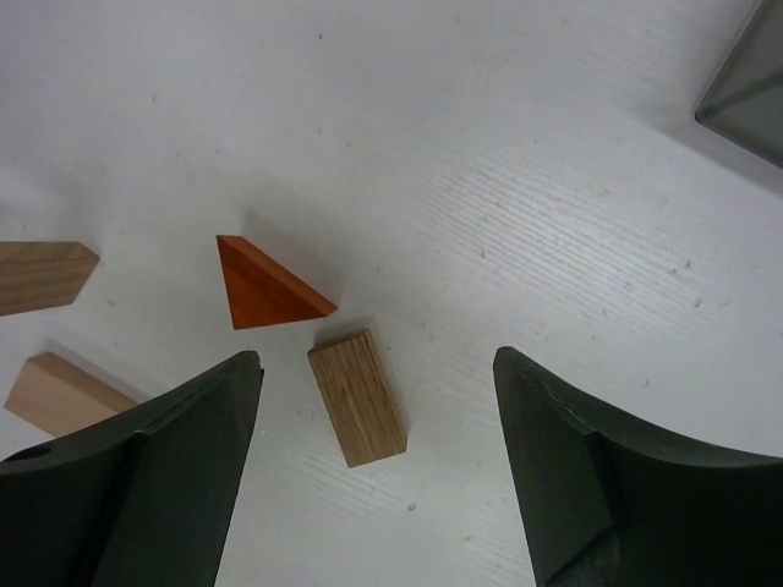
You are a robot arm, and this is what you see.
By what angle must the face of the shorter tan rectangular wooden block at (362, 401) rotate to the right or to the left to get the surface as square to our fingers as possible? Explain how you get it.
Normal (right, down, forward): (-0.07, 0.10, -0.99)
Fingers: (0.00, -0.76, 0.65)
Result: turn it right by 5°

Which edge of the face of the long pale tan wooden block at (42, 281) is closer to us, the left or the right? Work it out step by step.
Normal (right, down, forward): (0.81, 0.59, 0.01)
Result: left

